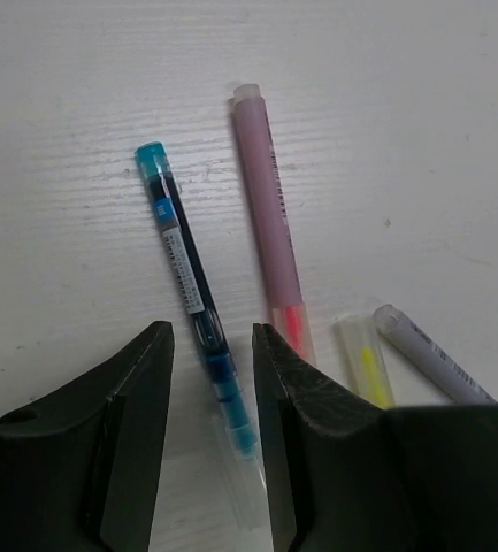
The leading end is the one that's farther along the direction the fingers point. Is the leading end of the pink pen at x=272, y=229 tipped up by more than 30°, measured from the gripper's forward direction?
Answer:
yep
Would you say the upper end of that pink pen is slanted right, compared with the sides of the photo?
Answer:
nope
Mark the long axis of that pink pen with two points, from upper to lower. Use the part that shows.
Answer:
x=244, y=84 and x=298, y=366
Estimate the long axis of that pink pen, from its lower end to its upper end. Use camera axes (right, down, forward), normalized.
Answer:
x=-0.19, y=-0.98, z=-0.04
